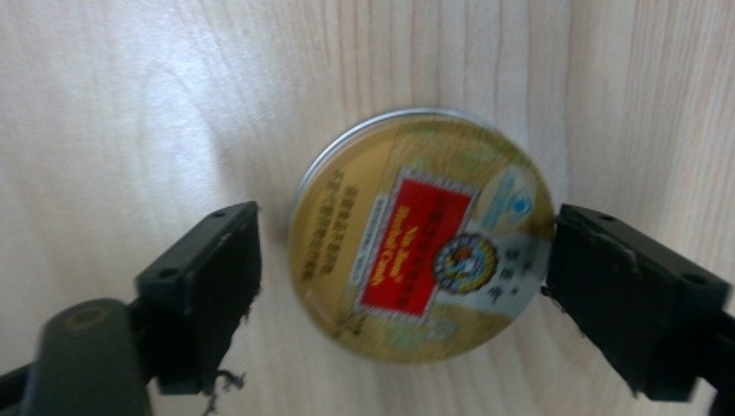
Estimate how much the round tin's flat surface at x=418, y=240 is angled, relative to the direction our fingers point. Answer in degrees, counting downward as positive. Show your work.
Normal (right, down, forward): (0.10, 0.36, -0.93)
Fingers: (-0.01, -0.31, 0.95)
Result: 3
